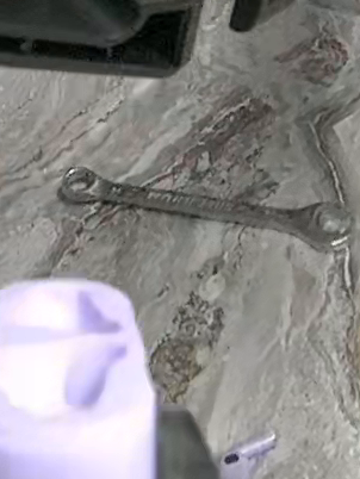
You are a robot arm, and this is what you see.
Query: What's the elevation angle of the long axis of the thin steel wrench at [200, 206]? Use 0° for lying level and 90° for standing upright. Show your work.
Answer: Ends: right [350, 230]; left [59, 184]
Axis, left to right (right, down, forward): [0.93, 0.14, -0.34]
Up: [-0.17, -0.67, -0.73]
Result: 0 deg
